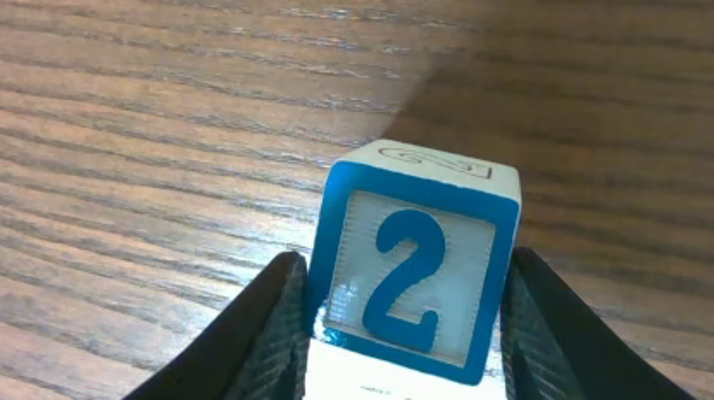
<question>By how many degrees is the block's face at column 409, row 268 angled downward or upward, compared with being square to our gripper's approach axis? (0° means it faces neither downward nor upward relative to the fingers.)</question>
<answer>25° upward</answer>
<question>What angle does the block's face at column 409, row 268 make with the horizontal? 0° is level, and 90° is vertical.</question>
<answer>6°</answer>
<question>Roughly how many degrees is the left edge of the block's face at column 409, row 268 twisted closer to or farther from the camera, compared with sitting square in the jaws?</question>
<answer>6° farther from the camera</answer>
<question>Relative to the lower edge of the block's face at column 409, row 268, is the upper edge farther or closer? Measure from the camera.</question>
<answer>closer</answer>
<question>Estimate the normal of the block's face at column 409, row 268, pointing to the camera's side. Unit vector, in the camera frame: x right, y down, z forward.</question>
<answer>(-0.17, 0.18, -0.97)</answer>
